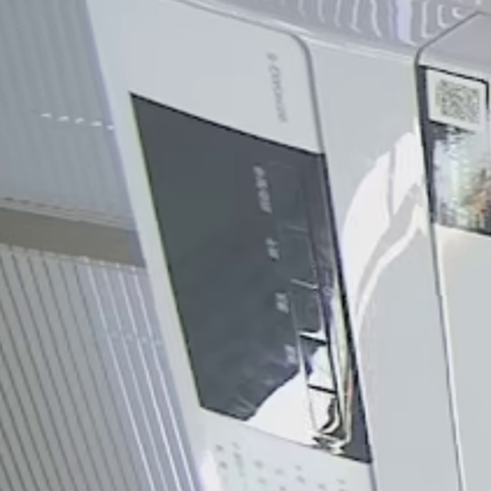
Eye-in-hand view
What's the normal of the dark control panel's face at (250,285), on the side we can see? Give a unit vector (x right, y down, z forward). x=-0.65, y=0.45, z=-0.62
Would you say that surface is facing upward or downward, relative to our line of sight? down
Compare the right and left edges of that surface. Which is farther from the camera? left
